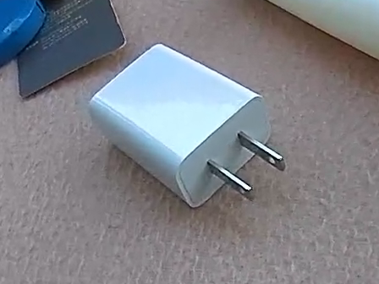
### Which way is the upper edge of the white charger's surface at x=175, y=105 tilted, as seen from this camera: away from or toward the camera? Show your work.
Normal (right, down, forward): x=-0.28, y=-0.60, z=-0.75
Result: away from the camera

